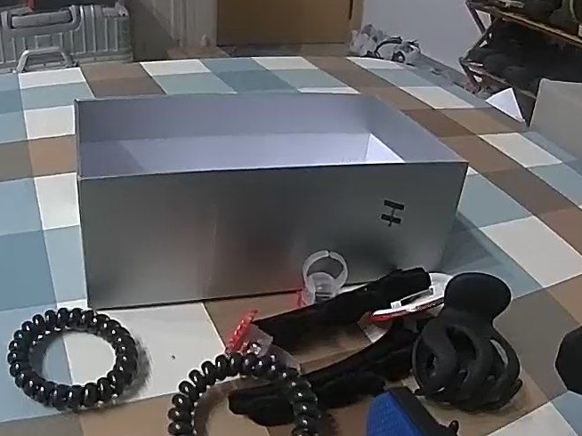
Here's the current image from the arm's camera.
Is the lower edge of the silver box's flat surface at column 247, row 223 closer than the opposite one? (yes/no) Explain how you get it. Normal (right, down, forward): x=0.38, y=0.50, z=-0.78
Result: No.
